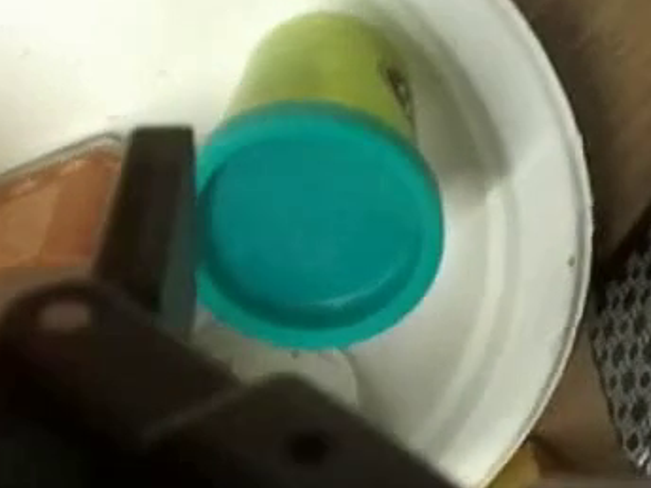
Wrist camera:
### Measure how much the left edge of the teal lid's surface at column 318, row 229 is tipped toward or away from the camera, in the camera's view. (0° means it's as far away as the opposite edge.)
away by 4 degrees

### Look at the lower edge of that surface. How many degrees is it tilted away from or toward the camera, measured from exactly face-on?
away by 29 degrees

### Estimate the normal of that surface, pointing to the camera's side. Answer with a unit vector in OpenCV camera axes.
[-0.06, 0.49, -0.87]

